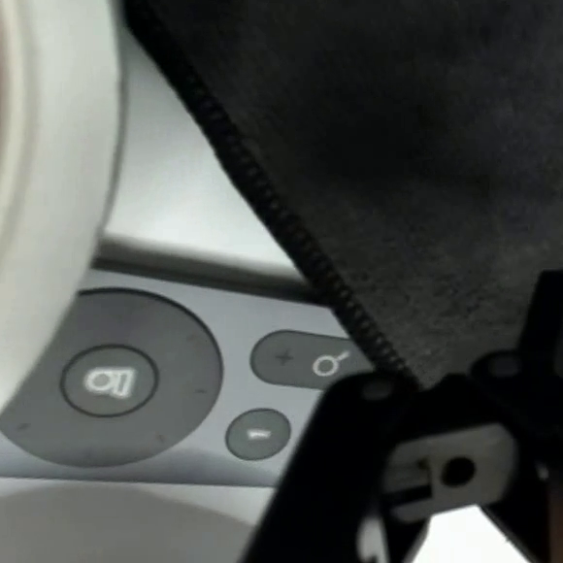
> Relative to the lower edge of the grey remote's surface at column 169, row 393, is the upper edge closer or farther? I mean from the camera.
closer
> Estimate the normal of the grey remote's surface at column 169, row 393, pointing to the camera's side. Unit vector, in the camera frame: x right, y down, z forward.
[0.06, 0.34, -0.94]
